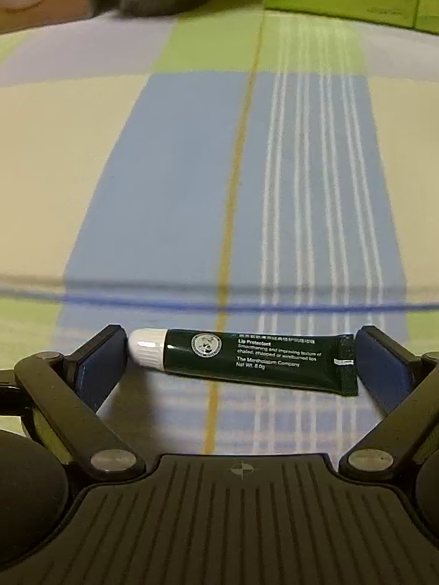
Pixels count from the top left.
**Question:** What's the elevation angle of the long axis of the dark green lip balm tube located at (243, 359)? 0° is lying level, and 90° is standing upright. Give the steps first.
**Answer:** Ends: right (359, 368); left (127, 343)
Axis, left to right (right, down, forward): (0.99, 0.12, -0.06)
Up: (-0.06, -0.50, -0.86)
Result: 4 deg

